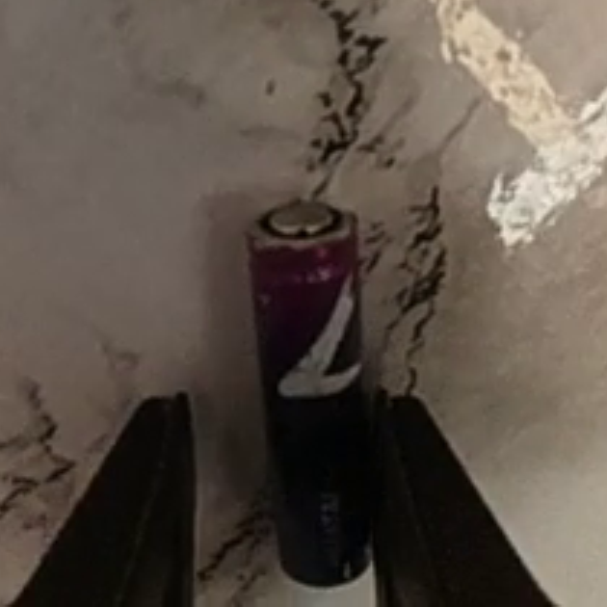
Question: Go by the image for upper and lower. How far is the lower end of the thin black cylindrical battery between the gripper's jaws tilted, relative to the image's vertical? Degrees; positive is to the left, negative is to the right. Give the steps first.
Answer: Ends: lower [326, 586]; upper [303, 202]
Result: -3

